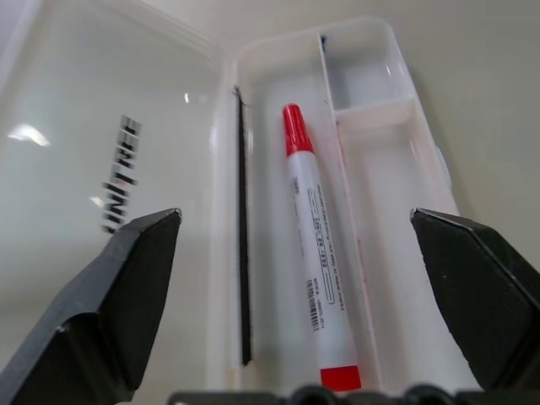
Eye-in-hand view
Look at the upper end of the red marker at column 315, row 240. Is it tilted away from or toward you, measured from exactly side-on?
Away from me.

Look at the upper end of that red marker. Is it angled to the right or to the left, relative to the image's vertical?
To the left.

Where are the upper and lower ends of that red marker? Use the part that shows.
column 291, row 104 and column 342, row 390

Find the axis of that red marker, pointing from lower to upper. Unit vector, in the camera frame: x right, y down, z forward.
x=-0.12, y=-0.91, z=0.39

